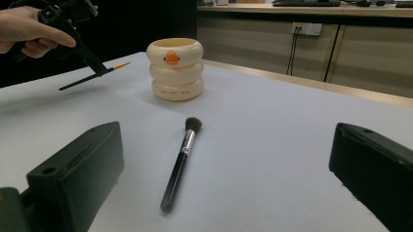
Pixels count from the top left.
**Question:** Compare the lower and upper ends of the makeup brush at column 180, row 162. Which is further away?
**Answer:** Upper

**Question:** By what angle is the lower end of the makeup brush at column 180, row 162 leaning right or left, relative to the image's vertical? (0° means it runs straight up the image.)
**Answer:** Left by 19 degrees

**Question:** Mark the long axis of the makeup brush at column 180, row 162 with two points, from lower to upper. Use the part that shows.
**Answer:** column 163, row 211 and column 196, row 117

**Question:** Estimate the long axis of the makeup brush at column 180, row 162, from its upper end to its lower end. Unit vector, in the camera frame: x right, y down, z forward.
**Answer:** x=-0.14, y=0.53, z=-0.83

